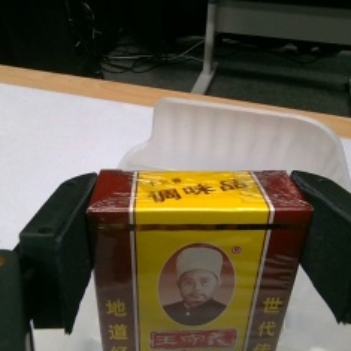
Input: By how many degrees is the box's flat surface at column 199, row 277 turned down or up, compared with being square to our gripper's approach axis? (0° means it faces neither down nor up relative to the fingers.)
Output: 8 deg down.
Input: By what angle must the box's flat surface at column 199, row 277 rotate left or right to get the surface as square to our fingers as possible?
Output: Turn it 2 deg left.
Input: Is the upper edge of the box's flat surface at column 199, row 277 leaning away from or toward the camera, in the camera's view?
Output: Toward the camera.
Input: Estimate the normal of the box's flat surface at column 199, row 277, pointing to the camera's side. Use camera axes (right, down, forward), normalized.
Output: [0.06, 0.46, -0.89]
